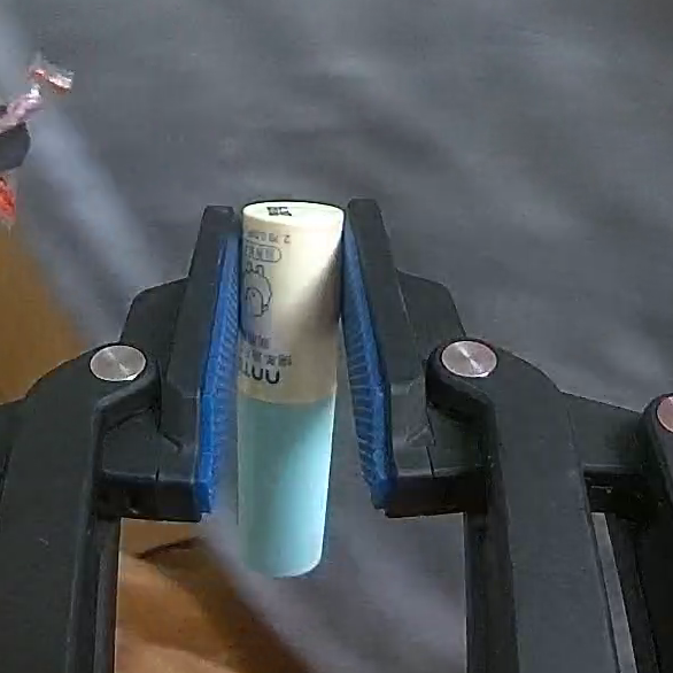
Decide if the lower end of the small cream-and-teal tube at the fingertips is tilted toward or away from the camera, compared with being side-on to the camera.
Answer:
Away from the camera.
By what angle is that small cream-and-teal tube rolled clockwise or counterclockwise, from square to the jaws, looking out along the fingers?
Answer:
0°.
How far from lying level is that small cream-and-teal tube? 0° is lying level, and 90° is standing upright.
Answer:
18°.
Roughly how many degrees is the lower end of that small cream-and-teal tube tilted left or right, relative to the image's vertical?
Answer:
1° left.
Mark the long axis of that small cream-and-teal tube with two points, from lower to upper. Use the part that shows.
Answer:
(284, 578) and (290, 201)
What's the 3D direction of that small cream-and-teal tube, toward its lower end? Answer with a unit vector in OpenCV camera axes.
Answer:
x=-0.03, y=0.88, z=0.48
